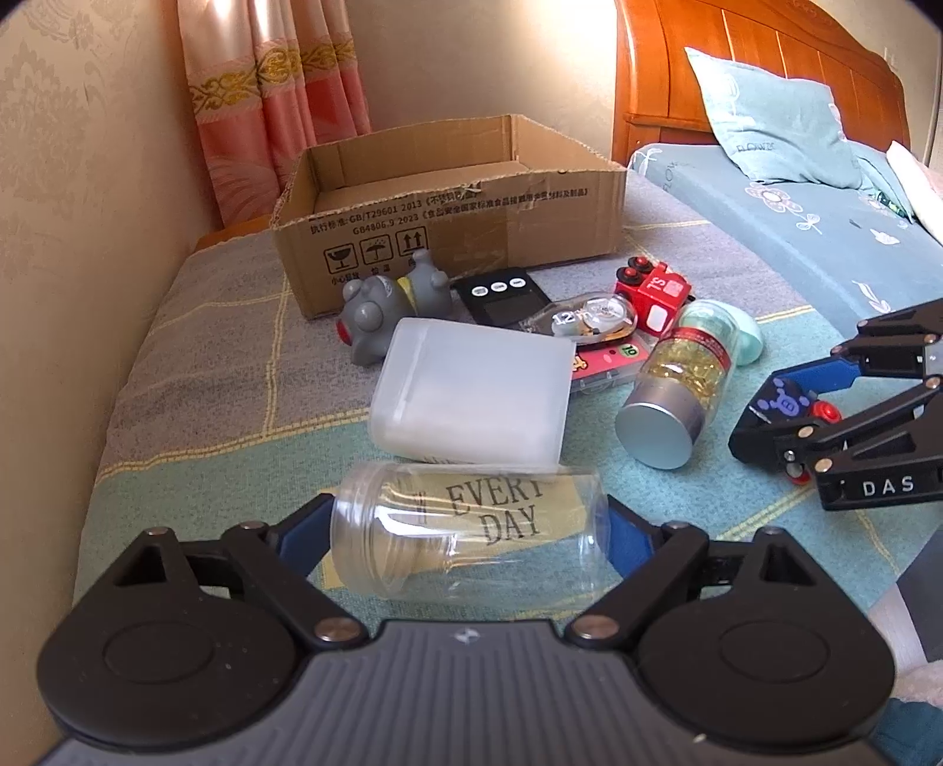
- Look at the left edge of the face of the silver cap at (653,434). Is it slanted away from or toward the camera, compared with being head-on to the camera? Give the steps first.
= Normal (right, down, forward): x=-0.61, y=0.58, z=-0.53
Result: away
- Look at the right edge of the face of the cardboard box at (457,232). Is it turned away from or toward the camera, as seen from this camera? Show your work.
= Normal (right, down, forward): x=0.28, y=0.68, z=-0.68
Result: away
